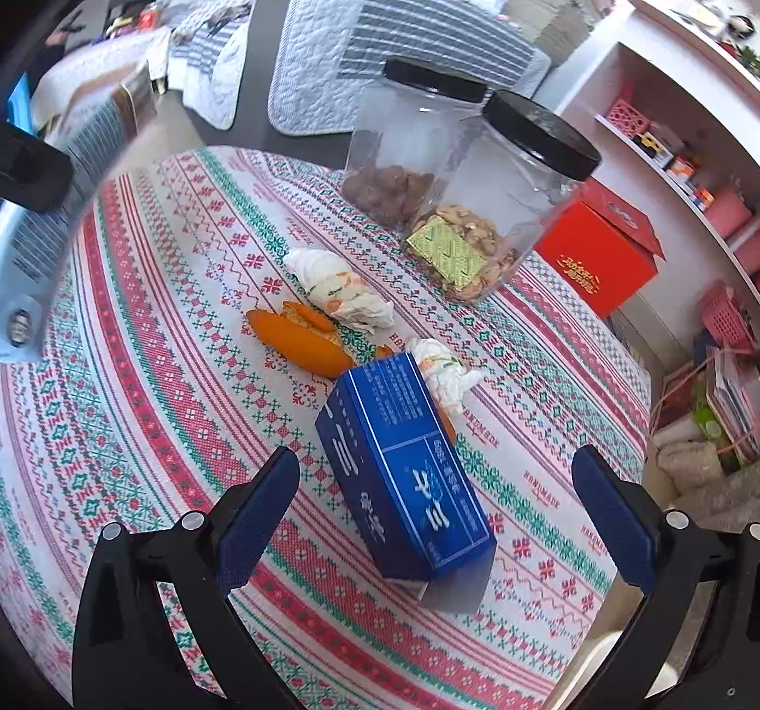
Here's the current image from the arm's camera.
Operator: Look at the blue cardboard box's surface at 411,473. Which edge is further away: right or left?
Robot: Right
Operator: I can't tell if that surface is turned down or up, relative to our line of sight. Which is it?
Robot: Up
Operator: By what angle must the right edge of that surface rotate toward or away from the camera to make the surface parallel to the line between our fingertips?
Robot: Turn it toward the camera by 23°
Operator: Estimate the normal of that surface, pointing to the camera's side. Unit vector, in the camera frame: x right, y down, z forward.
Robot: [0.25, -0.49, -0.83]
